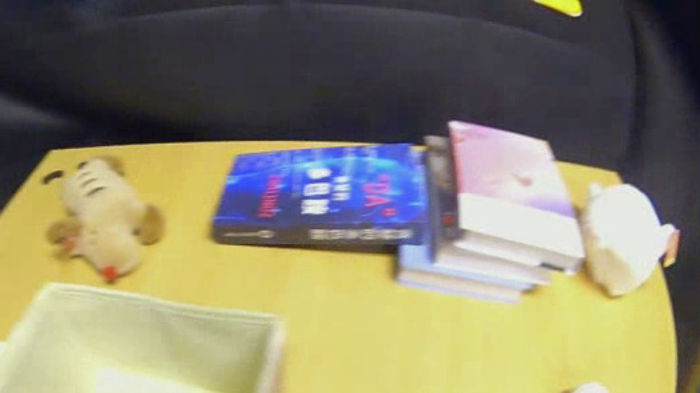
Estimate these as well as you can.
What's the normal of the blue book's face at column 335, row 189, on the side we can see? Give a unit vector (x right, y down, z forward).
x=-0.08, y=-0.78, z=-0.62

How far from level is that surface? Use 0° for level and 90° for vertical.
8 deg

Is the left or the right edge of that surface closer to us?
right

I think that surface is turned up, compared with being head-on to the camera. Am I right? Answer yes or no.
yes

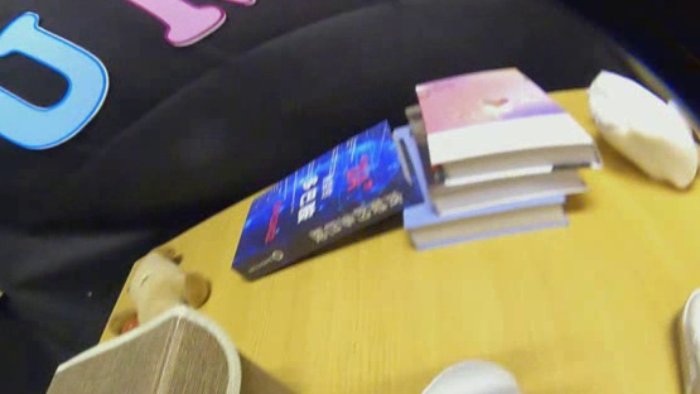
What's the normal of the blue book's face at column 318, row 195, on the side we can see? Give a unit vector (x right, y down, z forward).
x=-0.61, y=-0.65, z=-0.45

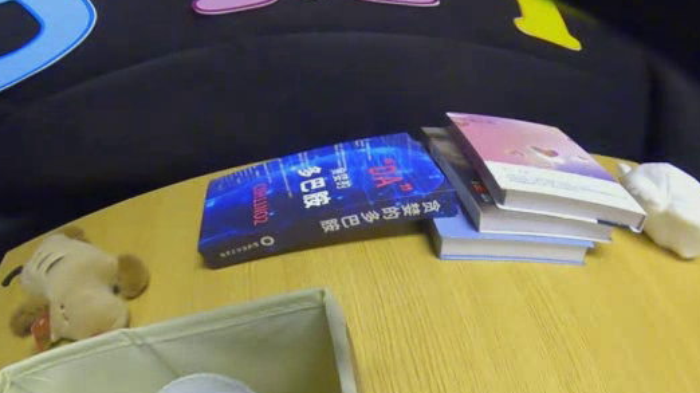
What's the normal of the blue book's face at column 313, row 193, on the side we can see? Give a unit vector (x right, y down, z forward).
x=-0.25, y=-0.80, z=-0.55

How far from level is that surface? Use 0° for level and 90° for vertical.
7 deg

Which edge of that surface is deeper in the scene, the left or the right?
left

